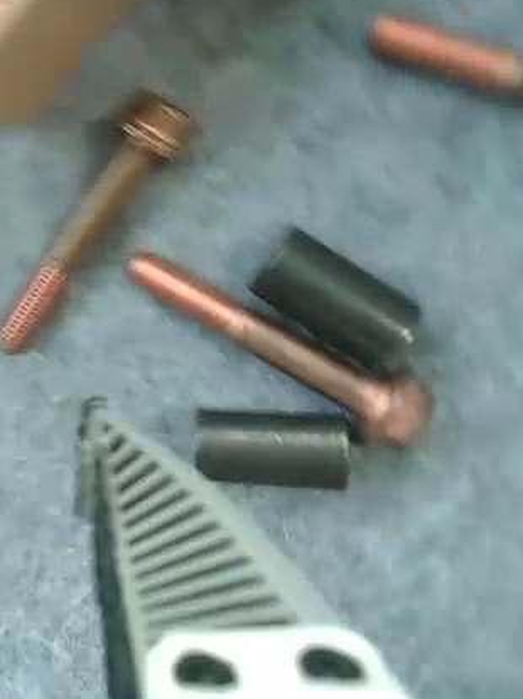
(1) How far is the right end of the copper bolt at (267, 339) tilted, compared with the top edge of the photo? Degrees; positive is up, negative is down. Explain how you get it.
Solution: Ends: right (420, 431); left (132, 258)
Result: -31
